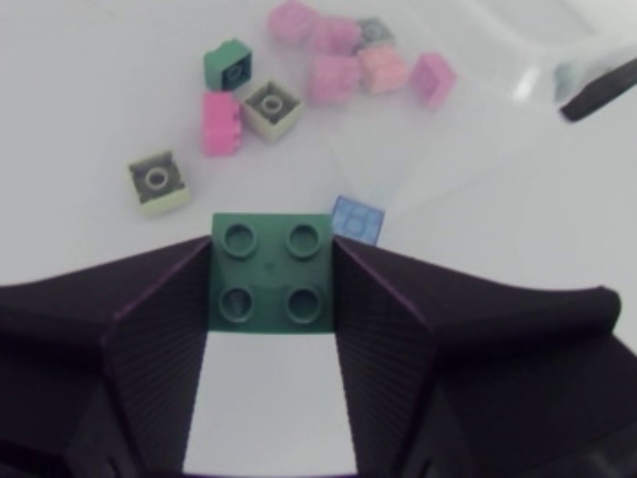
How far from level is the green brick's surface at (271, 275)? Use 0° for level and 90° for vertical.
19 deg

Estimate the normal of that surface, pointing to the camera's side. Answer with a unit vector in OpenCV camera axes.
x=0.09, y=-0.03, z=-1.00

